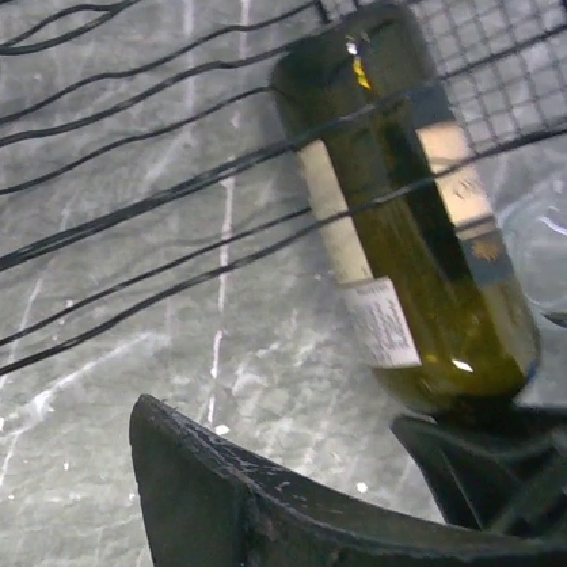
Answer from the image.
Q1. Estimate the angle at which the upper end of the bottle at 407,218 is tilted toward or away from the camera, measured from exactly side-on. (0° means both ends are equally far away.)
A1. Away by 2°

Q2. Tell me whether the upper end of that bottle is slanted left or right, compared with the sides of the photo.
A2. Left

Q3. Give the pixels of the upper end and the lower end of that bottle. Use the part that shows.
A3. 339,19 and 477,422

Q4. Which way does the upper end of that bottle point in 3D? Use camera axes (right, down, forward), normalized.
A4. x=-0.29, y=-0.96, z=0.00

